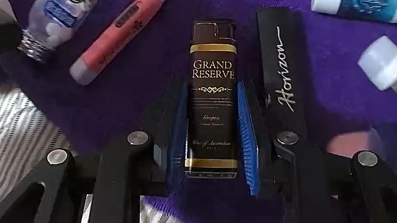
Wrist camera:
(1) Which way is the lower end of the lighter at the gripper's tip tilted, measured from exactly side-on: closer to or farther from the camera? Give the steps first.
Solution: Ends: lower [208, 179]; upper [213, 19]
Axis, upper to lower (right, down, forward): [-0.05, 0.98, -0.19]
Result: closer
